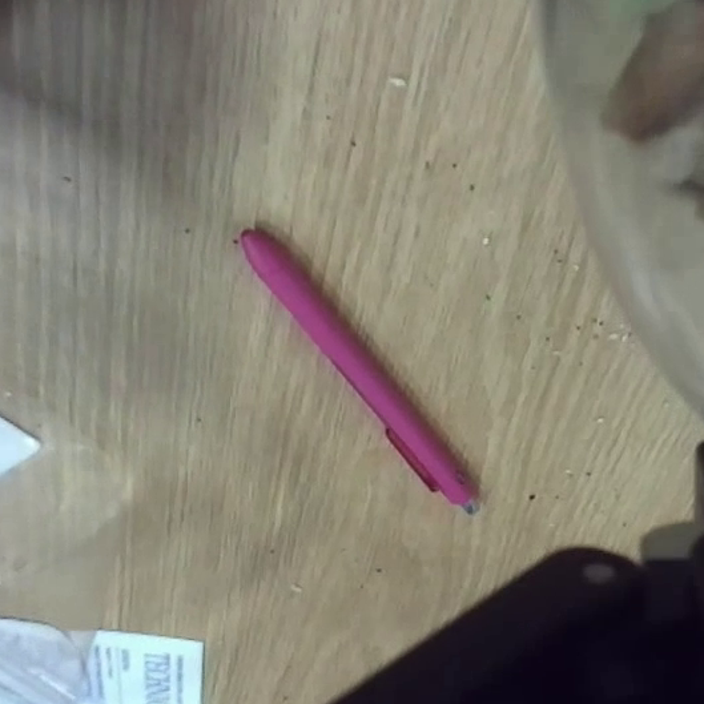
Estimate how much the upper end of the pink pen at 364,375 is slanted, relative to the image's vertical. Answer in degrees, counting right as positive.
-39
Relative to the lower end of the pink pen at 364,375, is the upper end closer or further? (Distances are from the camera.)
Closer
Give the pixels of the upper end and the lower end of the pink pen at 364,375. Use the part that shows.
247,229 and 474,513
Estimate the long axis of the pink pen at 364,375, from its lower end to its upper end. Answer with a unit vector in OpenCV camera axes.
(-0.52, -0.69, -0.50)
